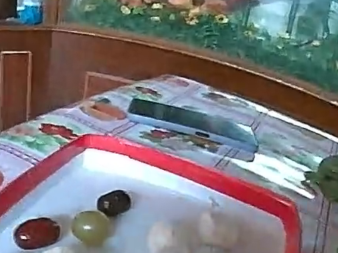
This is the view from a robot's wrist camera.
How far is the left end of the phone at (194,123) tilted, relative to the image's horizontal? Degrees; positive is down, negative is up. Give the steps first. Ends: left (128,107); right (259,142)
Result: -15
